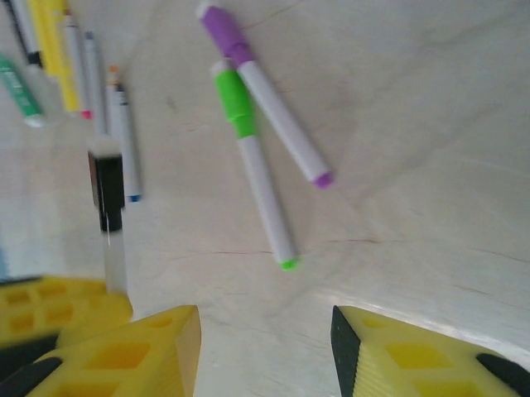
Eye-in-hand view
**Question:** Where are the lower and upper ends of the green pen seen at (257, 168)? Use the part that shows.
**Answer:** (289, 271) and (223, 60)

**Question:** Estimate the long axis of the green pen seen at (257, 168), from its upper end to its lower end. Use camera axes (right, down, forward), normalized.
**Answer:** [0.30, 0.94, 0.15]

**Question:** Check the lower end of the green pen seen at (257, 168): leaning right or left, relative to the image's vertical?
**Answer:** right

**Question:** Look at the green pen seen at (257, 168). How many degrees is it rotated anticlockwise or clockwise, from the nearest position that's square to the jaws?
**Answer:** anticlockwise by 17 degrees

